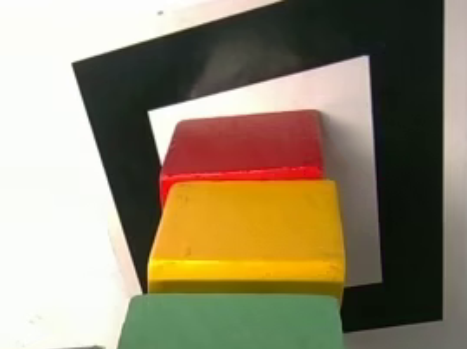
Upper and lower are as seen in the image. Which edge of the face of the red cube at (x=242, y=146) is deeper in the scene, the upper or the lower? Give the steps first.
Normal (right, down, forward): (-0.06, -0.91, -0.41)
Result: the upper edge
